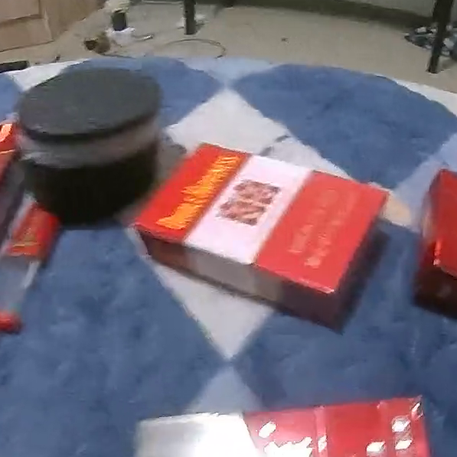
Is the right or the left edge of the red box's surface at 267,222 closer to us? The right edge.
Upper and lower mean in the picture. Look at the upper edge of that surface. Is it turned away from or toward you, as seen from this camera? Away from me.
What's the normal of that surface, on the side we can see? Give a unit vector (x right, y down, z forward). [-0.18, -0.63, -0.75]
